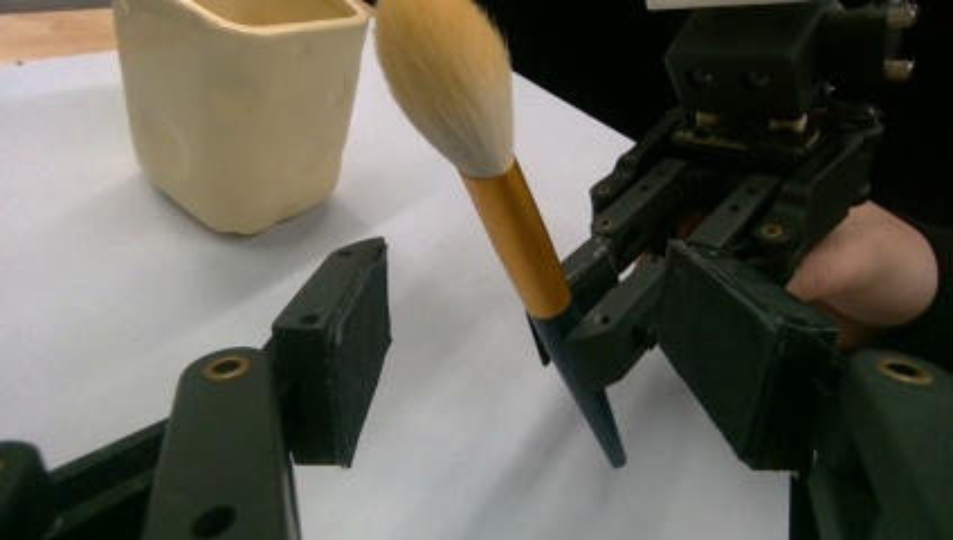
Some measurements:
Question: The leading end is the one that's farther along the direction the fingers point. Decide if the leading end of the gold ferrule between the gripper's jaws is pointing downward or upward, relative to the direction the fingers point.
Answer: Downward.

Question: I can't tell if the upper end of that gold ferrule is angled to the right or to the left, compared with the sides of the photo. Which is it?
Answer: To the left.

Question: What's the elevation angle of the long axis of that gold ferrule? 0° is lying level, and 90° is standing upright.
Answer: 49°.

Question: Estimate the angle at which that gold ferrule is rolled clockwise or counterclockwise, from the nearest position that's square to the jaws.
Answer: Counterclockwise by 25°.

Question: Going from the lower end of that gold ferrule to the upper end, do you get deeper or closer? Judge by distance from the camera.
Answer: Closer.

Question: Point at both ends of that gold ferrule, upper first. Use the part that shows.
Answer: [486, 165] and [556, 315]

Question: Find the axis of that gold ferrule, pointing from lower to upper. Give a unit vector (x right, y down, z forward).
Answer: (-0.38, -0.65, -0.66)

